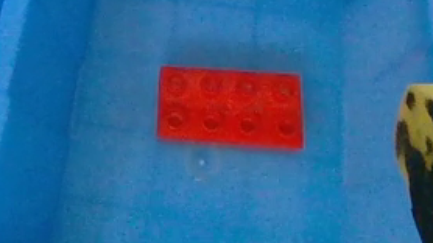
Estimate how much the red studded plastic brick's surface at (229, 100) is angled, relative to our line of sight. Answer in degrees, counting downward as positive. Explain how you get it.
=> Normal (right, down, forward): x=0.08, y=-0.09, z=-0.99
Result: -7
